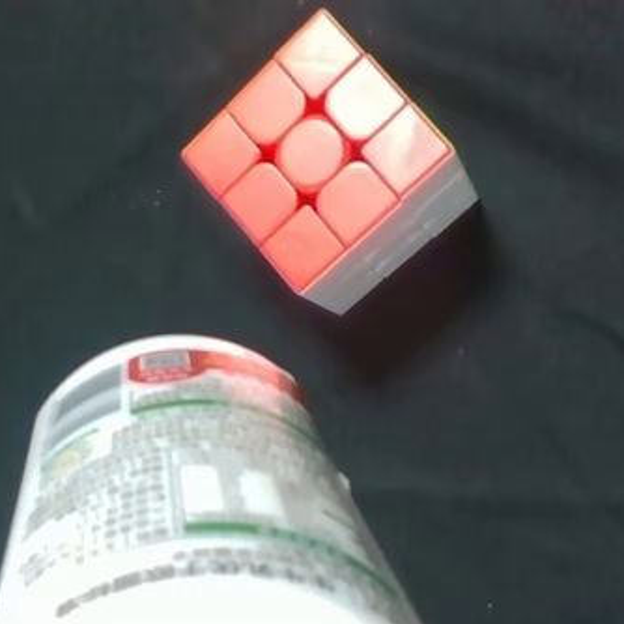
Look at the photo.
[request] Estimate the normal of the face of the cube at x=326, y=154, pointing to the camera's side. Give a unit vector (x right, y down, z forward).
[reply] x=-0.24, y=-0.10, z=-0.97
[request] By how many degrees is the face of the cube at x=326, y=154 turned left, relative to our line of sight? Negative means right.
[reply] 14
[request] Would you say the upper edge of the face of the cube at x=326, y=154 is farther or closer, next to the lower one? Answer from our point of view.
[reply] farther
